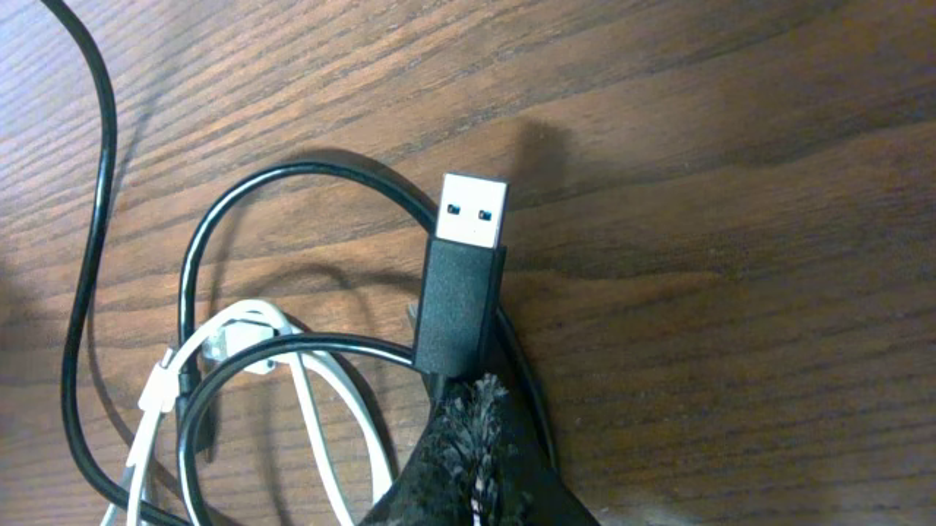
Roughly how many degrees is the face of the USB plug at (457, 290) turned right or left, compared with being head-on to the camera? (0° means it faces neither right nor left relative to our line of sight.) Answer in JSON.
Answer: {"direction": "left", "degrees": 13}
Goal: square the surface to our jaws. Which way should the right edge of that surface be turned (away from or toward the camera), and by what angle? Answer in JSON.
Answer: {"turn": "away", "degrees": 12}
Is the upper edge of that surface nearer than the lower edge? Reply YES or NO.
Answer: YES
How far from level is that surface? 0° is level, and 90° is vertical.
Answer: 16 deg
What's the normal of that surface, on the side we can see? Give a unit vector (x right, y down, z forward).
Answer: (-0.20, 0.12, -0.97)
